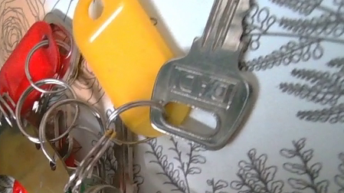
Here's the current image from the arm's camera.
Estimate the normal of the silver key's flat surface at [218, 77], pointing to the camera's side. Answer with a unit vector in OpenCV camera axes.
[-0.45, -0.02, -0.89]
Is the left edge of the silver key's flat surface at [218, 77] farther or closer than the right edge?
farther
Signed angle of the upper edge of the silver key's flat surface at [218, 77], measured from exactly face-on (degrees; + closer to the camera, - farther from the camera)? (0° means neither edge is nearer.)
-4
